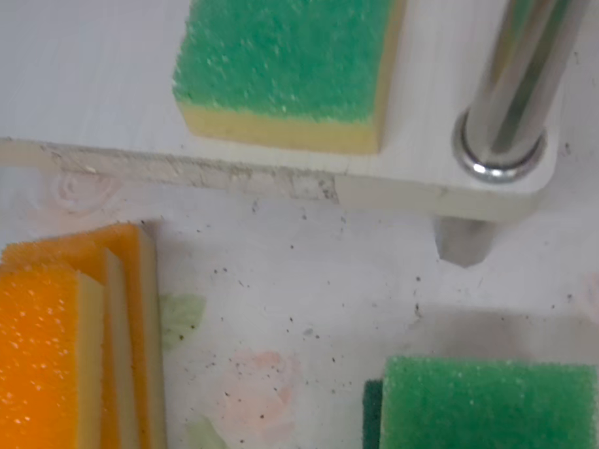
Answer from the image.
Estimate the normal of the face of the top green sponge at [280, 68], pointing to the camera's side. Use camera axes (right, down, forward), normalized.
x=-0.20, y=-0.43, z=-0.88

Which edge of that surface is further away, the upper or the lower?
Upper.

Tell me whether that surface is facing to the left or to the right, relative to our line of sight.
Left.

